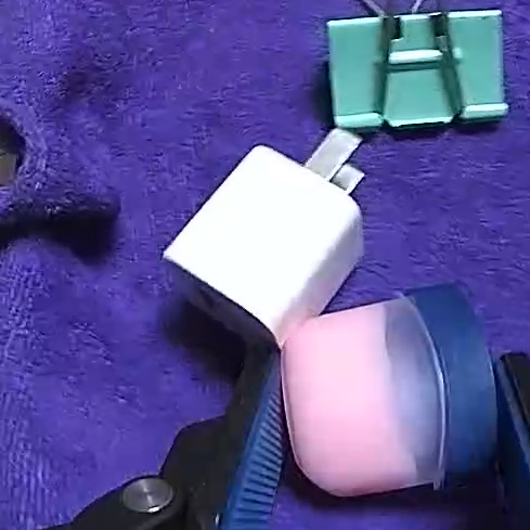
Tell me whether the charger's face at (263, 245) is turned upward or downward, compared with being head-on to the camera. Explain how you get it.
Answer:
Normal (right, down, forward): (-0.12, -0.36, -0.93)
Result: Up.
